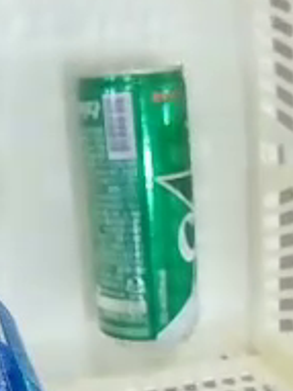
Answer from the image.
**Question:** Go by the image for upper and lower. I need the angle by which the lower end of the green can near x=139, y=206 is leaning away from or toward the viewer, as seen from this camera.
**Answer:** 11 deg away.

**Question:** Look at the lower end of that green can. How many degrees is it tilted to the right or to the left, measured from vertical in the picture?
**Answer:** 4 deg right.

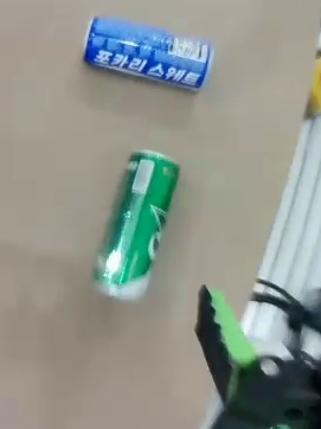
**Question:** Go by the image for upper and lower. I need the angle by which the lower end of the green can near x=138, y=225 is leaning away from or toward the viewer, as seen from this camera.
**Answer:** 5 deg toward.

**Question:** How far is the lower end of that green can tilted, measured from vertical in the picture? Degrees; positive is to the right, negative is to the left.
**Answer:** -17

